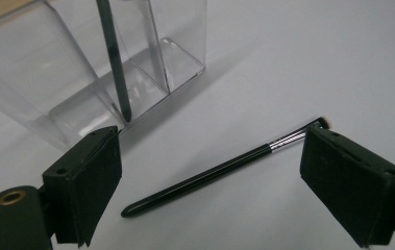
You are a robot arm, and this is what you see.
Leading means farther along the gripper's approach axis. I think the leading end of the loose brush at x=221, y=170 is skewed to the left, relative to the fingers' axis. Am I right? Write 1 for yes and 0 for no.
0
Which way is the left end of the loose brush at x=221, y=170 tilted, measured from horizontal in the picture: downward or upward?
downward
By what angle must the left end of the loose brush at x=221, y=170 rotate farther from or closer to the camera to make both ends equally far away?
turn it farther from the camera by 15°
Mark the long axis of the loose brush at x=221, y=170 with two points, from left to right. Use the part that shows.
x=121, y=215 and x=326, y=121
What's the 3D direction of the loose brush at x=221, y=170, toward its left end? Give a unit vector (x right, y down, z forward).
x=-0.91, y=0.37, z=-0.20
